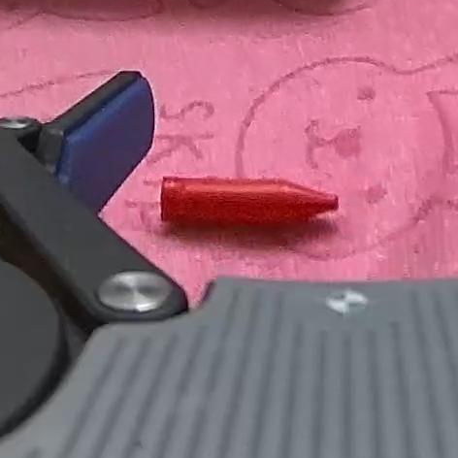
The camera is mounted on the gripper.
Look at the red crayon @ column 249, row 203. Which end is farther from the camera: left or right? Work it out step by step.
Ends: left column 160, row 200; right column 338, row 203
Axis, right to left (right, down, forward): [-0.98, -0.02, 0.22]
Result: Left.
